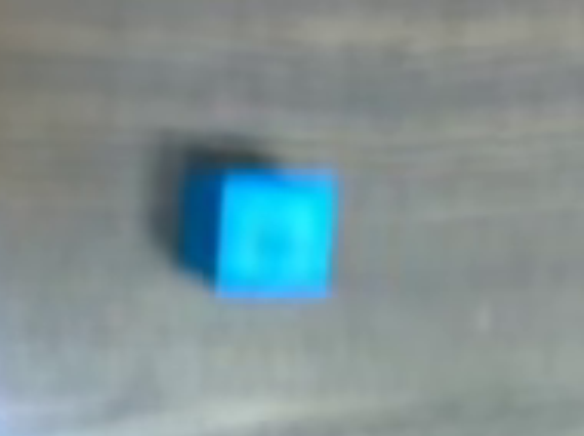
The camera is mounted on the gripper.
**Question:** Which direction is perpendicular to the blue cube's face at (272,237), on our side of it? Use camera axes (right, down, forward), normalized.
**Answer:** (0.37, 0.11, -0.92)

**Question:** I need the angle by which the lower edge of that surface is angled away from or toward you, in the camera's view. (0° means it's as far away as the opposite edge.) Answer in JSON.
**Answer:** {"direction": "away", "degrees": 8}

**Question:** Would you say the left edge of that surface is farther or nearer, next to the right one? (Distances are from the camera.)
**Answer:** nearer

